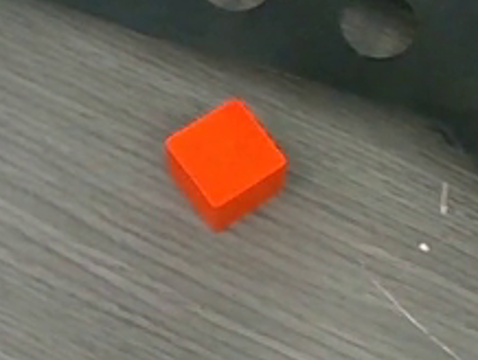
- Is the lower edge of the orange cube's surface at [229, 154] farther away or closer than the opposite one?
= Closer.
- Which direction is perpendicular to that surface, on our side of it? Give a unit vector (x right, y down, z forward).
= [-0.02, -0.26, -0.97]
